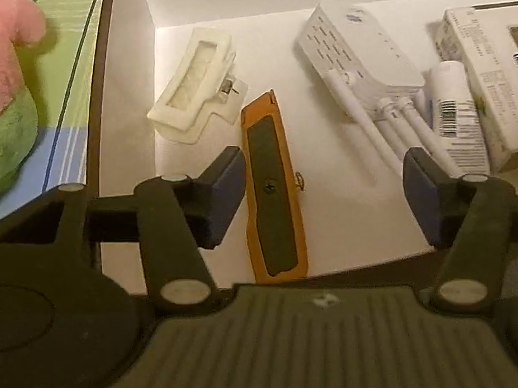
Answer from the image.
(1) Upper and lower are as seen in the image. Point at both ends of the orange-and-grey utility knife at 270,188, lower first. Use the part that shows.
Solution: 285,282 and 256,93
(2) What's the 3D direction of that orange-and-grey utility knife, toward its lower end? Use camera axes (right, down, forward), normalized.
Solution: [0.12, 0.91, -0.40]
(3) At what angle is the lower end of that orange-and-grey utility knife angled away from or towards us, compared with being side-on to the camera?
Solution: towards us by 25 deg
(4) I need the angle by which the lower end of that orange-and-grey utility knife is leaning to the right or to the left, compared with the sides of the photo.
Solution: to the right by 9 deg
